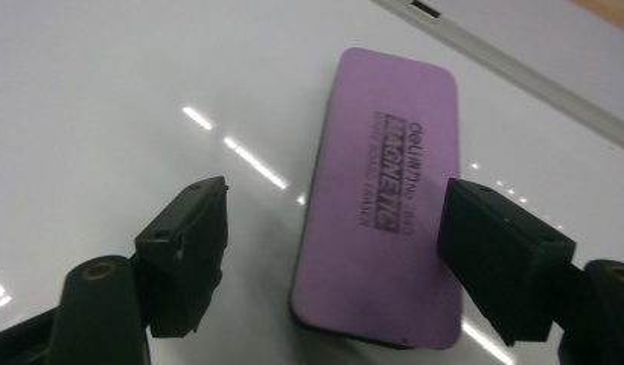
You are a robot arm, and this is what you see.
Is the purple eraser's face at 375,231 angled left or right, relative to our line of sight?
Right
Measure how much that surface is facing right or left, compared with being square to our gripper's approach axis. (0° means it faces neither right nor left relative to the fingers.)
5° right
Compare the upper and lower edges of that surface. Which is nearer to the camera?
The lower edge
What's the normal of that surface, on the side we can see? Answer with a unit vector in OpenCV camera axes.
x=0.10, y=-0.39, z=-0.91
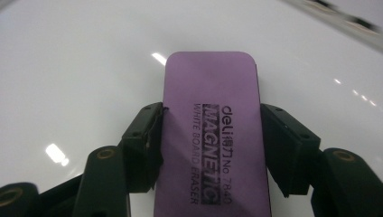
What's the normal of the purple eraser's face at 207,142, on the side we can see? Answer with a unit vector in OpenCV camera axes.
x=-0.06, y=-0.29, z=-0.95
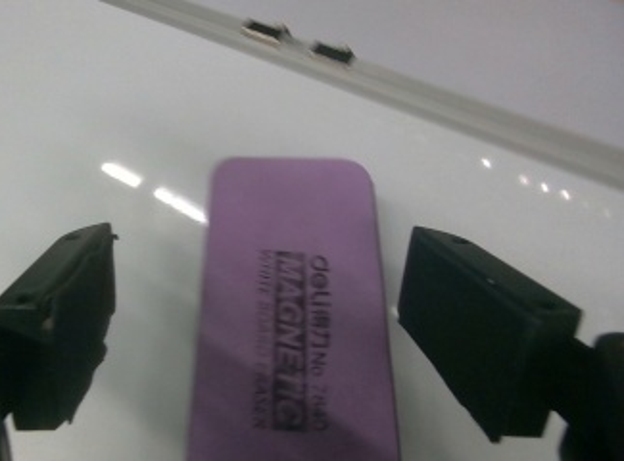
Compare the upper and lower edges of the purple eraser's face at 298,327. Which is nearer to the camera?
The lower edge
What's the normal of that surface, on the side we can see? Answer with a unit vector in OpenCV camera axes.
x=0.13, y=-0.41, z=-0.90
